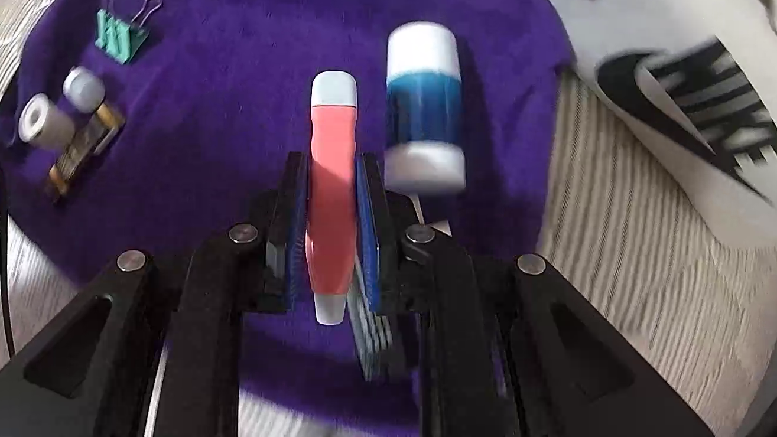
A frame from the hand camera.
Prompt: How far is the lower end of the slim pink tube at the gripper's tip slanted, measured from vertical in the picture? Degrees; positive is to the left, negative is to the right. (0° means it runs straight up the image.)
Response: 2

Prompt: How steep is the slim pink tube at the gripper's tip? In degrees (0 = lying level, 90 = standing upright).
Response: 6°

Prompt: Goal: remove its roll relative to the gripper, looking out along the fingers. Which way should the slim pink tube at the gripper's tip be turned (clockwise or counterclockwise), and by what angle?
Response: Turn it counterclockwise by 3°

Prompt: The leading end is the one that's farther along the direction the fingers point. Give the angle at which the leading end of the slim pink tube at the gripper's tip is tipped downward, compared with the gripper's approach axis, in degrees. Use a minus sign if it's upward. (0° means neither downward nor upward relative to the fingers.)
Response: -51

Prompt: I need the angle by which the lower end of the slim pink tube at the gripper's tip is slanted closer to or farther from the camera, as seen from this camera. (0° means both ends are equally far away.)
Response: Closer to the camera by 4°

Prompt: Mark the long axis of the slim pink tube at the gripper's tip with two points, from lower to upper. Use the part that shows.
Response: (x=327, y=324) and (x=336, y=71)

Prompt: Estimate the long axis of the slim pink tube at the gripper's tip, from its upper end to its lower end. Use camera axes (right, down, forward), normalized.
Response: [0.00, 1.00, -0.01]

